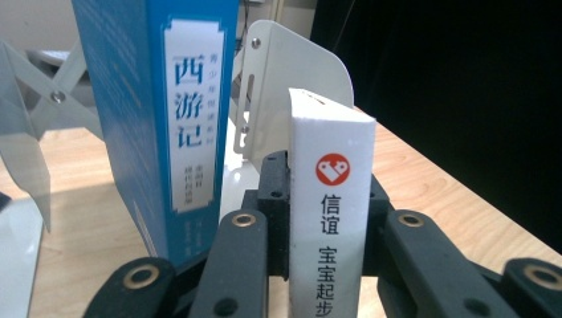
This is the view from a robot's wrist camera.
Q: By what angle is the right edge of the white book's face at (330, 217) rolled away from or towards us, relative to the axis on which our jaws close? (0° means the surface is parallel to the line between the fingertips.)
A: towards by 2°
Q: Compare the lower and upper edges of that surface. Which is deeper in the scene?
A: lower
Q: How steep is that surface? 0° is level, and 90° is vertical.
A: 71°
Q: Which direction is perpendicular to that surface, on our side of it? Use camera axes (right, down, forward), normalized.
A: (-0.04, 0.28, -0.96)
